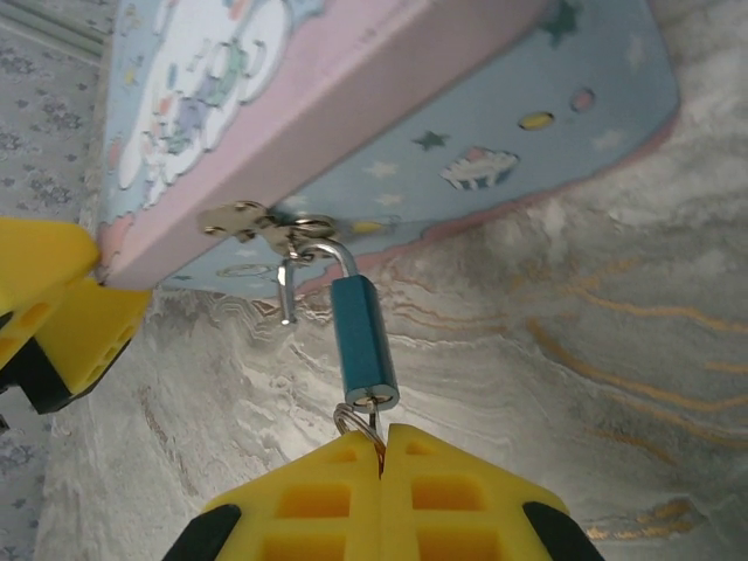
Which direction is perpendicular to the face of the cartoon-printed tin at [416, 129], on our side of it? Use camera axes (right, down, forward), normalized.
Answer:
(0.12, 0.96, -0.26)
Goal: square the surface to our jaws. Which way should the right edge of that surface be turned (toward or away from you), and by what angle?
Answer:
turn it 6° toward me
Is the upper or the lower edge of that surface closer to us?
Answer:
upper
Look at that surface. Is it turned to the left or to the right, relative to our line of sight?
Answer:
right
